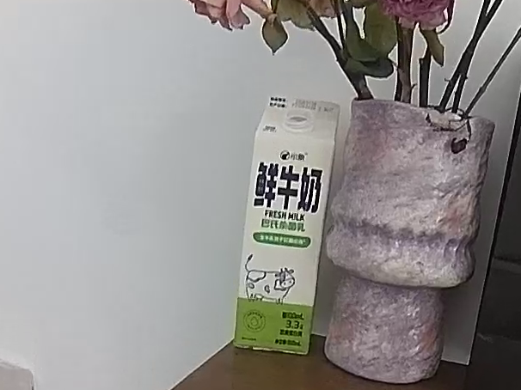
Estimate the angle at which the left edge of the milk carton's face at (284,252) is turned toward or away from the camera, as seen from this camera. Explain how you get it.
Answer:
Normal (right, down, forward): x=-0.13, y=0.11, z=-0.99
Result: 5 degrees away.
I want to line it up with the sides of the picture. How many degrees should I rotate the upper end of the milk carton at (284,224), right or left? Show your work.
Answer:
Ends: upper (303,97); lower (270,352)
Result: Turn it 7 degrees left.
